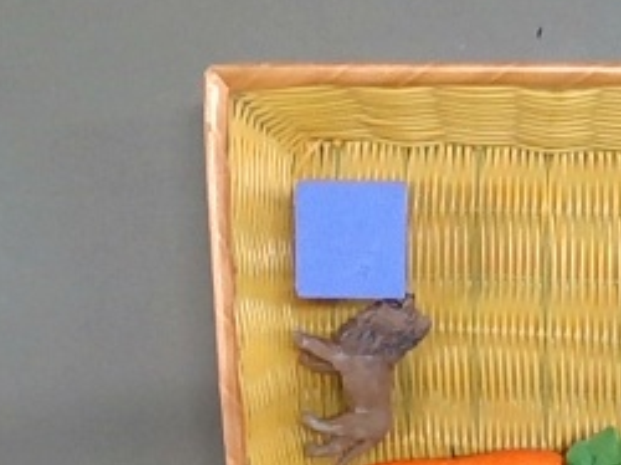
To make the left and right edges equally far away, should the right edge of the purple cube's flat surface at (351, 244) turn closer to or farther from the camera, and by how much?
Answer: Turn it farther from the camera by 4 deg
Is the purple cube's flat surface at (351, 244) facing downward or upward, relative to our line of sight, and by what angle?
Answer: Down by 3 deg
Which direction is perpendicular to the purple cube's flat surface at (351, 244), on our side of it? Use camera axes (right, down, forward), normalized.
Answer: (-0.11, 0.04, -0.99)
